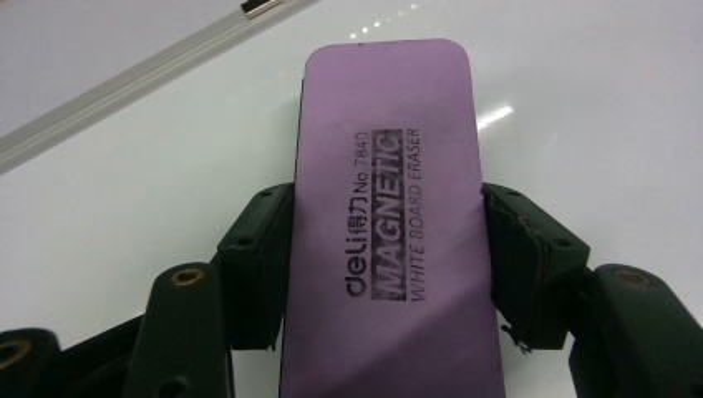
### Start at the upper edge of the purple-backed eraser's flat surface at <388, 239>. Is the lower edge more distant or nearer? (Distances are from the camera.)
Nearer.

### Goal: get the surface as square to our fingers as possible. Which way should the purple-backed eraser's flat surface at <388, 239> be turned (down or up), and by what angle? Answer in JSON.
{"turn": "down", "degrees": 36}

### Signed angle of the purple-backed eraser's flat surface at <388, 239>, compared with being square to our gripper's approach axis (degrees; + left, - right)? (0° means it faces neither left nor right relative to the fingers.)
6

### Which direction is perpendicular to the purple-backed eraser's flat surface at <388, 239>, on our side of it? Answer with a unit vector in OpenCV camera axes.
[-0.08, -0.31, -0.95]

